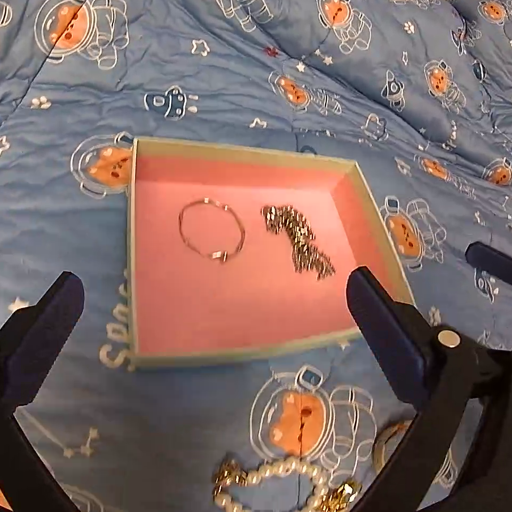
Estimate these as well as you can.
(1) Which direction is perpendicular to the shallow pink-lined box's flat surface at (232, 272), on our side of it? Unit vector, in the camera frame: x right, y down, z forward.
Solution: [0.38, -0.43, -0.82]
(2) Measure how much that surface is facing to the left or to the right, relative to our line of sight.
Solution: right by 21 deg
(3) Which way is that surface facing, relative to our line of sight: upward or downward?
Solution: up
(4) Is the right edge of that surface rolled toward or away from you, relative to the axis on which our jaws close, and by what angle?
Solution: away by 16 deg
